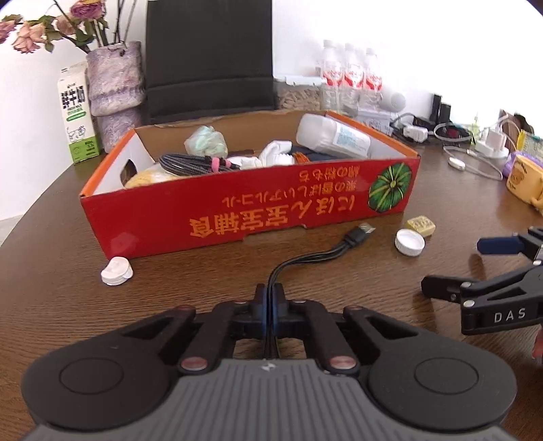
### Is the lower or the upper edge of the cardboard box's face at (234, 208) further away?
Lower.

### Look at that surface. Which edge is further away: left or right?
Right.

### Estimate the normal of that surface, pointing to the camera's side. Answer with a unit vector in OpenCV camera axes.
x=0.28, y=0.60, z=-0.75

